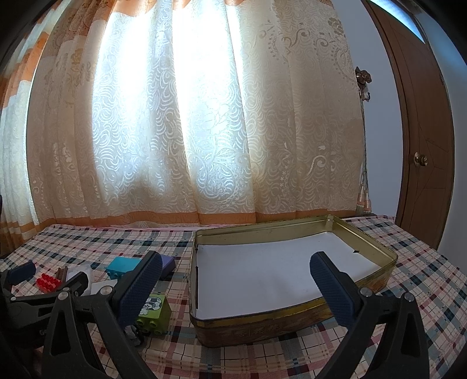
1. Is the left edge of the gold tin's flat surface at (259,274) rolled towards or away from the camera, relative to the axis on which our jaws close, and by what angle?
away by 2°
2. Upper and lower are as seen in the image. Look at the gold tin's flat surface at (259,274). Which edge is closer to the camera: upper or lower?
lower
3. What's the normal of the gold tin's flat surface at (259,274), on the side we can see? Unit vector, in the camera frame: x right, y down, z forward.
[-0.04, -0.97, -0.24]
